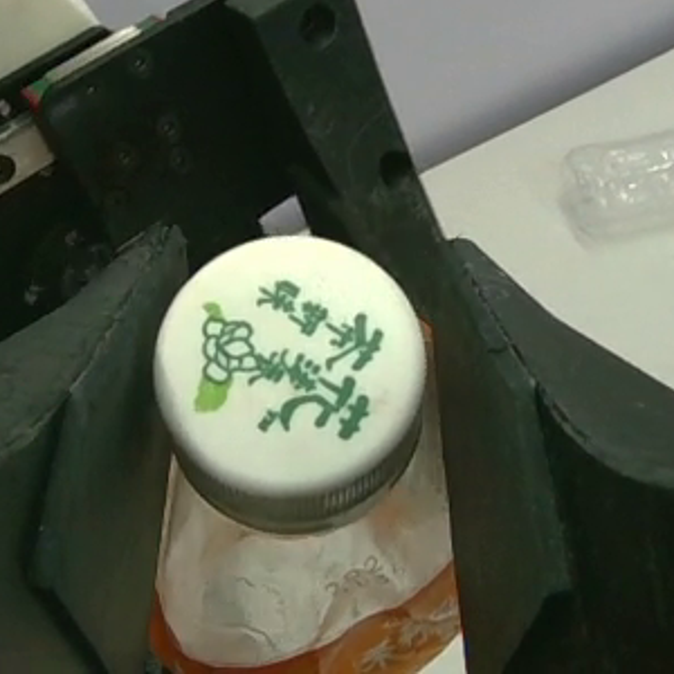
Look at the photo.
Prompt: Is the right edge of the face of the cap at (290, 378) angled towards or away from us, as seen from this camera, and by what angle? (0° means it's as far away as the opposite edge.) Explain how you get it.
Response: Normal (right, down, forward): [-0.04, -0.37, -0.93]
Result: towards by 5 degrees

